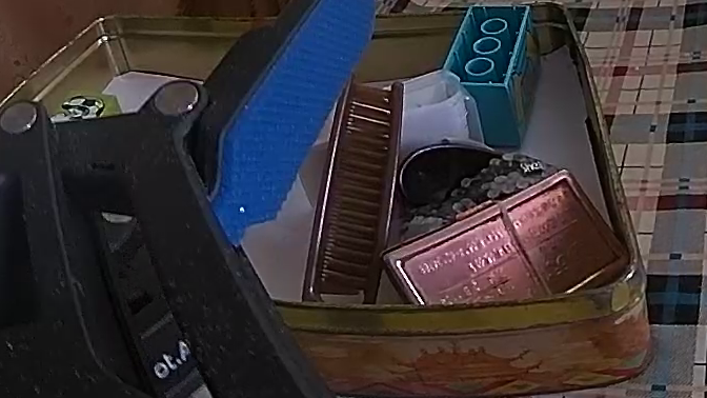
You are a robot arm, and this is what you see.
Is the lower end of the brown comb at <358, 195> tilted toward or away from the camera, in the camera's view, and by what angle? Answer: Toward by 12 degrees
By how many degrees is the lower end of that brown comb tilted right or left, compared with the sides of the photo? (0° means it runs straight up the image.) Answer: Left by 6 degrees
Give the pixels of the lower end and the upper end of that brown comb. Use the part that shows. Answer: <349, 309> and <373, 79>
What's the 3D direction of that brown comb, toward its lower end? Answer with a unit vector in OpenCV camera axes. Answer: (-0.15, 0.97, -0.19)
